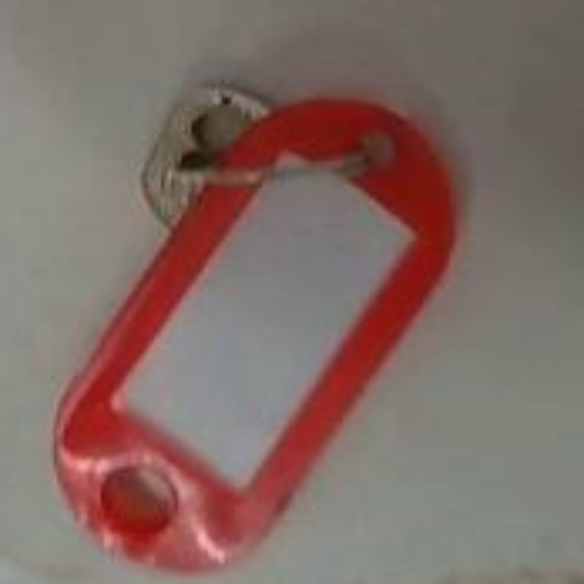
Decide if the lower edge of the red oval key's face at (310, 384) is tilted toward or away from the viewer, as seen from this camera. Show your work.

Normal (right, down, forward): (-0.14, 0.27, -0.95)
Result: away from the viewer

